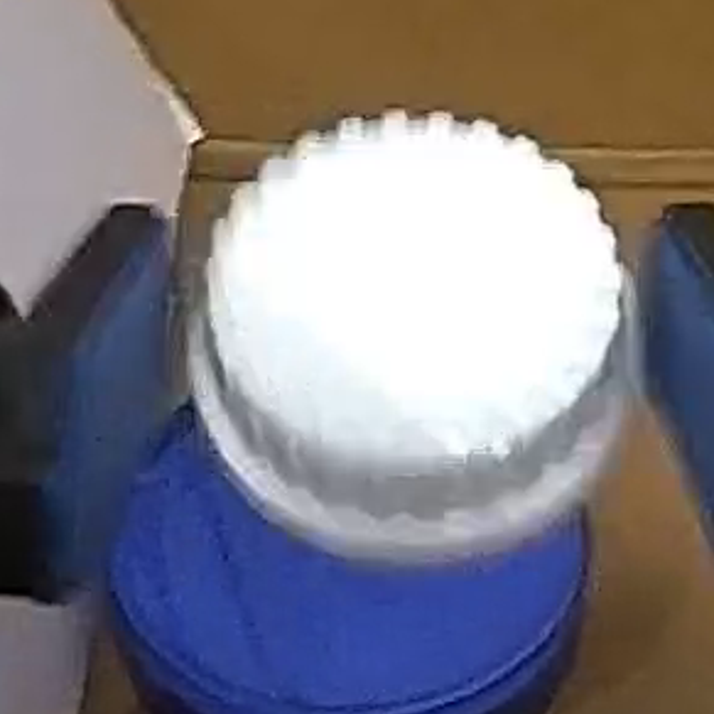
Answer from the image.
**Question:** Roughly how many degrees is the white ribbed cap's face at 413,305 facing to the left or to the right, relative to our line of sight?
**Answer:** 0°.

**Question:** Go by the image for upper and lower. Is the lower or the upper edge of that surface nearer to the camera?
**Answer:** The lower edge.

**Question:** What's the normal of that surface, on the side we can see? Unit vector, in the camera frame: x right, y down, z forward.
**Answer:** x=-0.02, y=-0.56, z=-0.83

